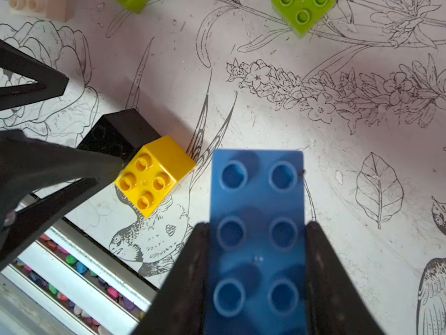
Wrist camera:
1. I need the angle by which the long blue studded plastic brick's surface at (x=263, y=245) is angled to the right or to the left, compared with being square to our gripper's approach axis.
2° right
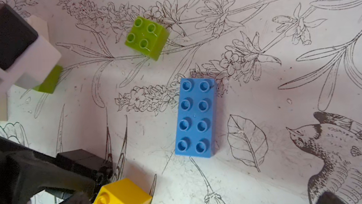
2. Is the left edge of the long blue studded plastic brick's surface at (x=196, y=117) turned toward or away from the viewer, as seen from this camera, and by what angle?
16° away
